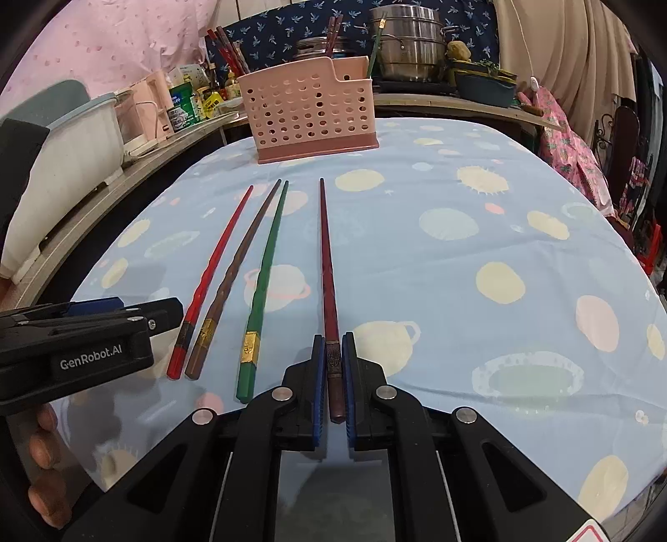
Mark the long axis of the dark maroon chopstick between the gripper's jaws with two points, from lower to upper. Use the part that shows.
[338, 423] and [321, 178]
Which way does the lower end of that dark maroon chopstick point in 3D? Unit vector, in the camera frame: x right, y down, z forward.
[0.06, 0.65, -0.76]
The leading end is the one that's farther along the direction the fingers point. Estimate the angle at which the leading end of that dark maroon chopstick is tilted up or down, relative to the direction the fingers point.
Up by 28°.
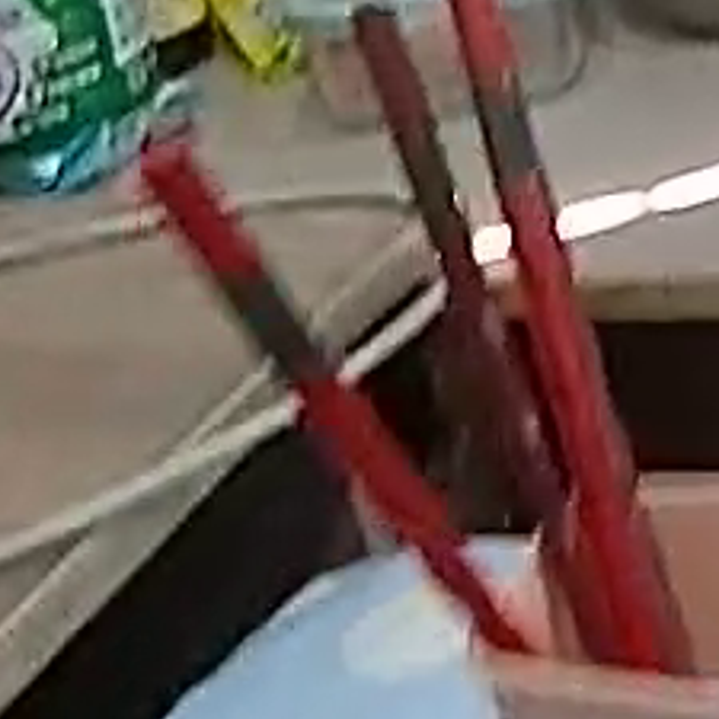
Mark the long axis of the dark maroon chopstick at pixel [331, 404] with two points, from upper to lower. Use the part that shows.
[148, 143] and [523, 660]
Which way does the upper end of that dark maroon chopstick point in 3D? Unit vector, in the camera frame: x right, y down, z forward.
[-0.50, -0.70, -0.51]
